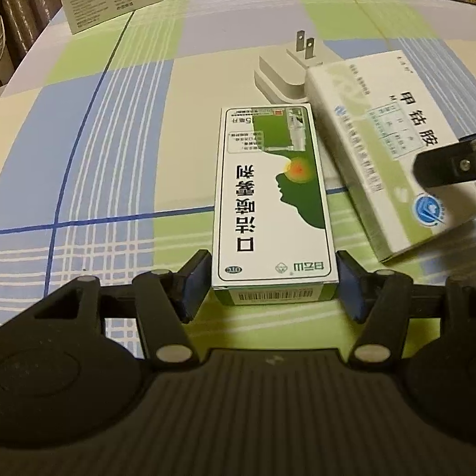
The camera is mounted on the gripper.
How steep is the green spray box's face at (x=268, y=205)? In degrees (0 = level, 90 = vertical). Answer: 1 degree
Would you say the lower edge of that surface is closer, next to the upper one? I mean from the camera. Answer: yes
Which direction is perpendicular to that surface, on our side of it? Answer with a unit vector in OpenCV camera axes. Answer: [-0.09, -0.44, -0.89]
